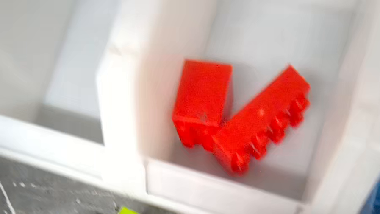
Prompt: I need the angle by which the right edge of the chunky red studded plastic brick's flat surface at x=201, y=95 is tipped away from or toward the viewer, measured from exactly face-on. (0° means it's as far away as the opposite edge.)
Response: 10° toward the viewer

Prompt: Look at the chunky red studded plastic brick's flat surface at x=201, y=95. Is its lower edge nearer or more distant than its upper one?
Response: nearer

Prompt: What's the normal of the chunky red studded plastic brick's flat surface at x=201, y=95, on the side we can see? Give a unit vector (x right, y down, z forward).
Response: x=-0.19, y=-0.52, z=-0.83

